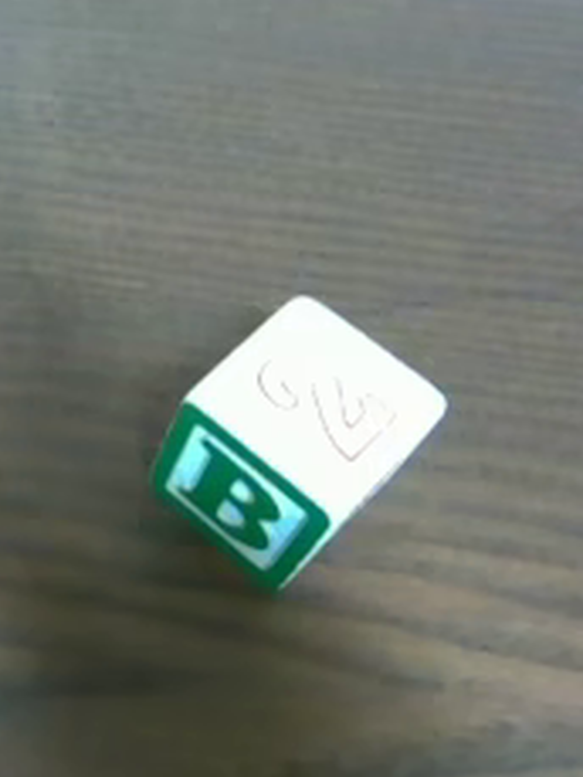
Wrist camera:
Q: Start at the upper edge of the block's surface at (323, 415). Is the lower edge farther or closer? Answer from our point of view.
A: Closer.
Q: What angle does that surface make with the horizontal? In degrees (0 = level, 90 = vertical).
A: 2 deg.
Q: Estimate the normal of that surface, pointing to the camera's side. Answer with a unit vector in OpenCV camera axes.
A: (0.30, -0.49, -0.82)
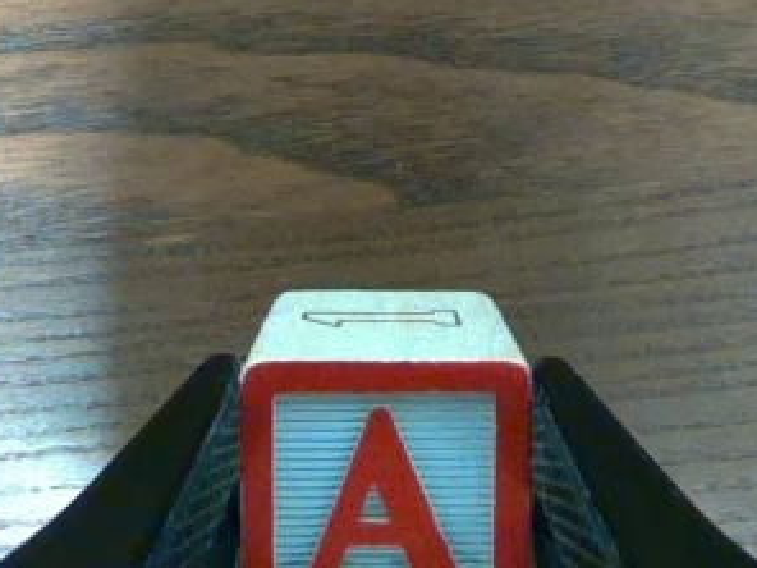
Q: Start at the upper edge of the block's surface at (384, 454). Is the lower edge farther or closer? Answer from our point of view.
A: Farther.
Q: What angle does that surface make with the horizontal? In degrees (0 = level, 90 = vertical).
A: 2 deg.
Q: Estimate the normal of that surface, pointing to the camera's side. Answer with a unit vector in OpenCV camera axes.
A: (0.03, 0.19, -0.98)
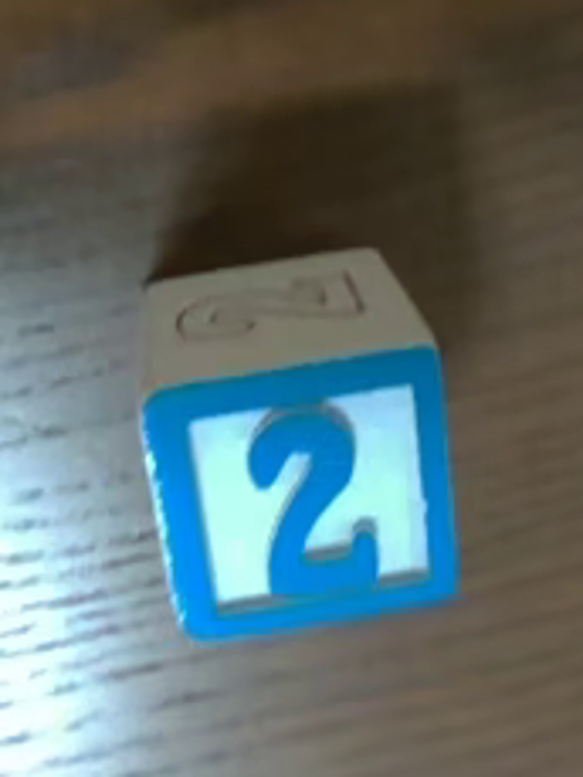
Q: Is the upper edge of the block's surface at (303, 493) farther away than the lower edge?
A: No.
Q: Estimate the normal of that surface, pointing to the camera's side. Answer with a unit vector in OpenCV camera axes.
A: (0.10, 0.42, -0.90)
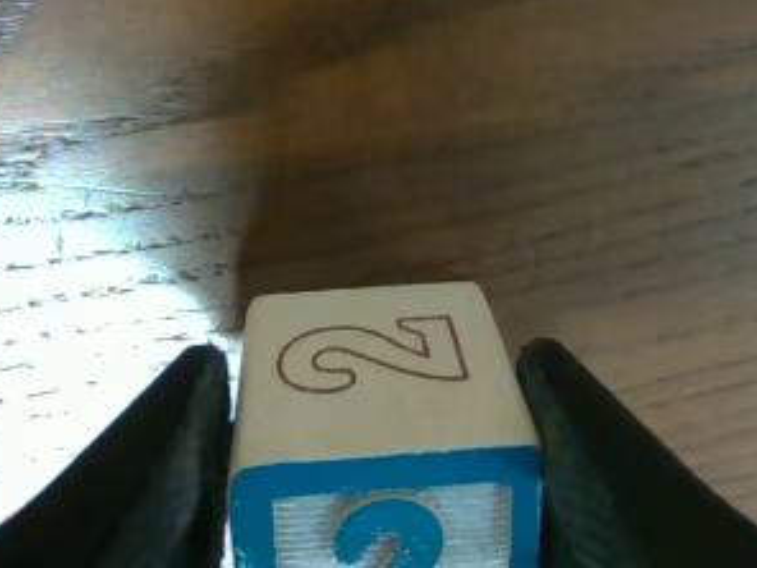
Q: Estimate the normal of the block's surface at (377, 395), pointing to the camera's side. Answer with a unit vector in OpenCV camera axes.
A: (-0.02, -0.83, -0.56)
